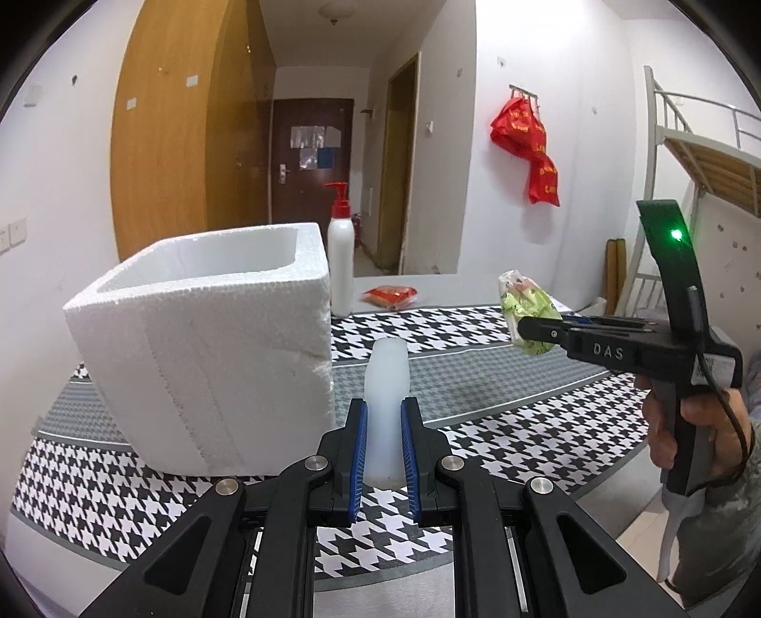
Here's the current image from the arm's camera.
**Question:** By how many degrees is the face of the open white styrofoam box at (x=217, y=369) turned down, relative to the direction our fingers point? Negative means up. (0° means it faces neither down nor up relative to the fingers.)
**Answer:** 15

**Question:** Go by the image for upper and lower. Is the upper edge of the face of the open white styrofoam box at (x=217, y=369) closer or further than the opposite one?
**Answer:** Closer.

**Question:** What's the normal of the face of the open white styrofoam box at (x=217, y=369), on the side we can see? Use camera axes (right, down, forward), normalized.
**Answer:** (0.25, 0.43, -0.87)

